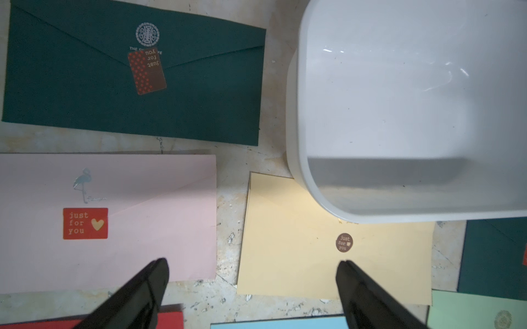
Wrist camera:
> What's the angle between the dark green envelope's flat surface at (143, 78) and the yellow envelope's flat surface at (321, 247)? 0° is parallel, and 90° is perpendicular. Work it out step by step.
Normal (right, down, forward): x=0.17, y=0.00, z=-0.99
Other normal: x=0.18, y=0.00, z=-0.98
Result: 1°.
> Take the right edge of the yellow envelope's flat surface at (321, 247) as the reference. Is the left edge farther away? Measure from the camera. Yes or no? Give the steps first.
Normal (right, down, forward): x=0.18, y=0.00, z=-0.98
Result: No.
